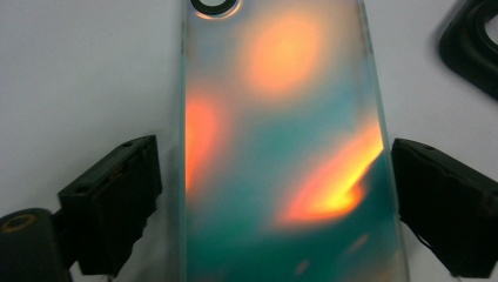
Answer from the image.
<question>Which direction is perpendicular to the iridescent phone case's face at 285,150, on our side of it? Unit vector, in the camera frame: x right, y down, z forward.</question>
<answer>[0.00, -0.22, -0.98]</answer>
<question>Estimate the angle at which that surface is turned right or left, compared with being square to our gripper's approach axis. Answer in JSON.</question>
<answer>{"direction": "none", "degrees": 0}</answer>
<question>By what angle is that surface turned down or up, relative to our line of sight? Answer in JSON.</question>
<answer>{"direction": "up", "degrees": 11}</answer>
